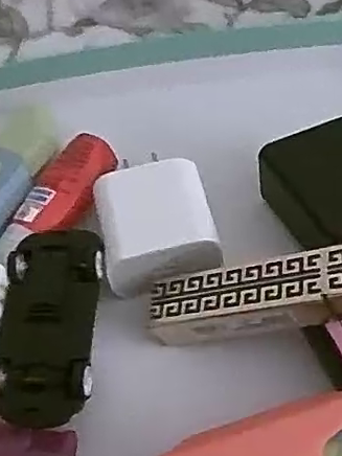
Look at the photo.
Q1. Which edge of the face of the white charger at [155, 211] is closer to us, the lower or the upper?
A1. the lower edge

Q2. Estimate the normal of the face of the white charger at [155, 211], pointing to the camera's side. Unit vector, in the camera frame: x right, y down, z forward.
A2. (-0.08, -0.58, -0.81)

